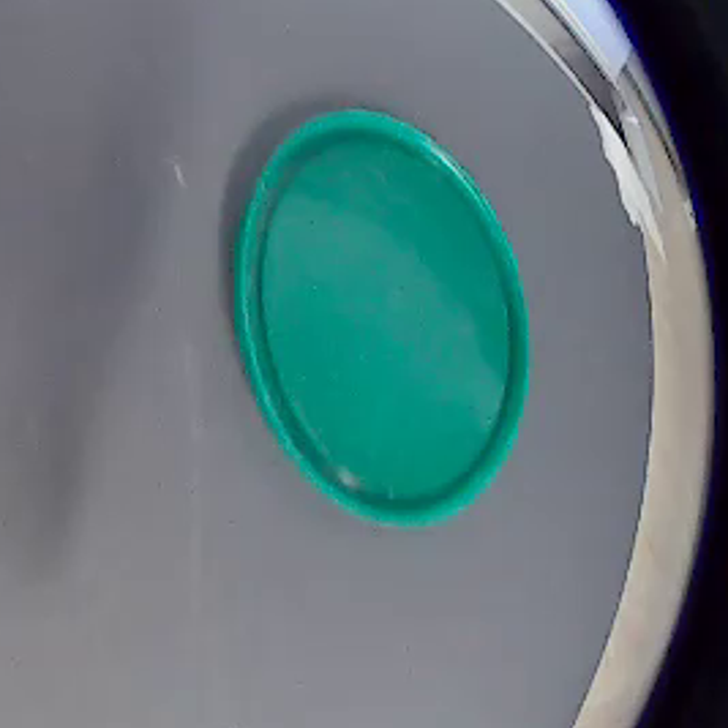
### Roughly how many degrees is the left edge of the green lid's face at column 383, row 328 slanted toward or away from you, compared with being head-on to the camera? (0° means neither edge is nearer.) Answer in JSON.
{"direction": "toward", "degrees": 33}

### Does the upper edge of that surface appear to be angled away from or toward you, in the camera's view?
away

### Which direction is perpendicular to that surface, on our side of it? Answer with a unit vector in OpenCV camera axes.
x=0.51, y=-0.12, z=-0.85

